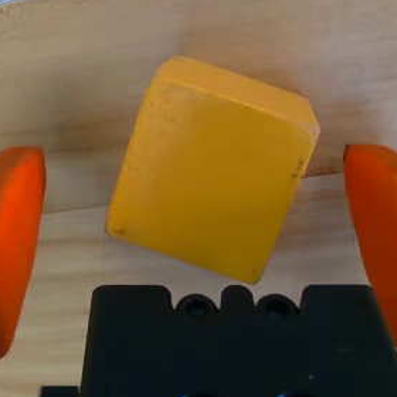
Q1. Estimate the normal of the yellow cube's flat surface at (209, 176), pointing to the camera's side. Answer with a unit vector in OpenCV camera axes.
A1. [-0.10, 0.34, -0.94]

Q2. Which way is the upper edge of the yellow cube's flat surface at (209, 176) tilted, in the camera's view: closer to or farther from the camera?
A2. closer

